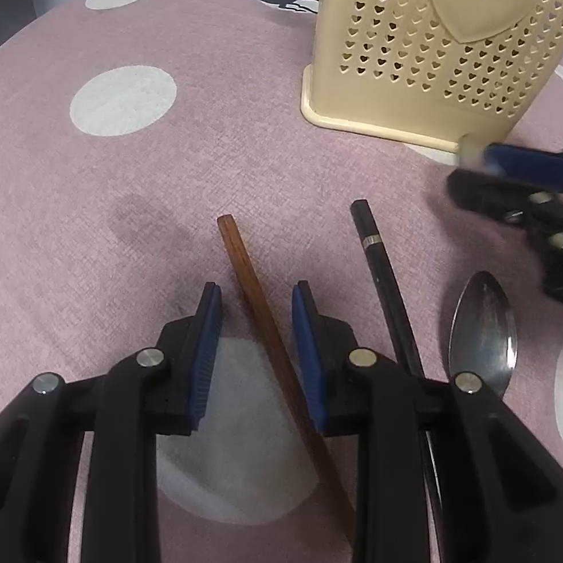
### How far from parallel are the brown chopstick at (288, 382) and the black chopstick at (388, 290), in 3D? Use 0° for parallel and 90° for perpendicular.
10°.

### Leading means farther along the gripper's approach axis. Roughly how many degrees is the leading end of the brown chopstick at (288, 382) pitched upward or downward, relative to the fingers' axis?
42° upward.

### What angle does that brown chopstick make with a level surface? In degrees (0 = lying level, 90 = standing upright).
1°.

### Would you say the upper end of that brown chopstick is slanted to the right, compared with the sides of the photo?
No.

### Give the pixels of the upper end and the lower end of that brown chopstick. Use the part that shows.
(222, 215) and (358, 541)

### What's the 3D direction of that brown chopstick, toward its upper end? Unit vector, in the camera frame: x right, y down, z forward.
x=-0.38, y=-0.88, z=0.30

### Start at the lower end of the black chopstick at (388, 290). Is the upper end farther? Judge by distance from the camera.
Yes.

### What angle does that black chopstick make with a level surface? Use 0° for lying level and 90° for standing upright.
2°.

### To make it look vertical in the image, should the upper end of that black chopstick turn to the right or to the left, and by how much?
Turn it 18° to the right.

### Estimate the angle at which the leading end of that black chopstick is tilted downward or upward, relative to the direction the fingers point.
41° upward.

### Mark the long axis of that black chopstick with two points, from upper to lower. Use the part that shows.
(356, 200) and (415, 380)

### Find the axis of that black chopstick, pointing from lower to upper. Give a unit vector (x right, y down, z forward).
x=-0.21, y=-0.92, z=0.33

